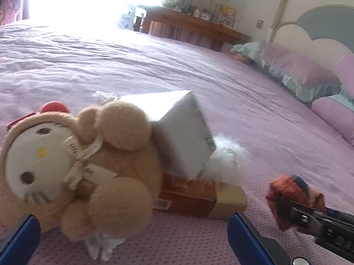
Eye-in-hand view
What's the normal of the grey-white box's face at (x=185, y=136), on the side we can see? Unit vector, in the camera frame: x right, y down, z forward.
x=0.66, y=0.12, z=-0.74
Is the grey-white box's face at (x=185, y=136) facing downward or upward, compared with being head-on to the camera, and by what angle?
downward by 11 degrees
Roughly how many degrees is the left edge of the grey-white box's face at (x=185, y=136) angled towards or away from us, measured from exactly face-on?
towards us by 44 degrees
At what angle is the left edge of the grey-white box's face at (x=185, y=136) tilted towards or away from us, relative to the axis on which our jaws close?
towards us by 31 degrees
